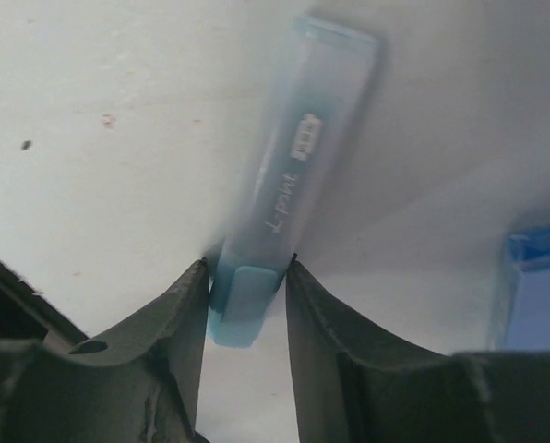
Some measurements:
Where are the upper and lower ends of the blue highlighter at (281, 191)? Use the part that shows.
(346, 27) and (220, 344)
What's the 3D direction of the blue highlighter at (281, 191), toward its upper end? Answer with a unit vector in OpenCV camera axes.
(0.34, -0.83, -0.44)
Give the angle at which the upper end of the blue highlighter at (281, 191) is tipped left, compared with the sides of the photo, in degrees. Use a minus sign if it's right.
-22
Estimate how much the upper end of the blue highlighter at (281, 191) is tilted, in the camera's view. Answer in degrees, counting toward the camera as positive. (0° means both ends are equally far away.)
26
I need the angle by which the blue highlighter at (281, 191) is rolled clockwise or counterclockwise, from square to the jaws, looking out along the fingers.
19 degrees clockwise
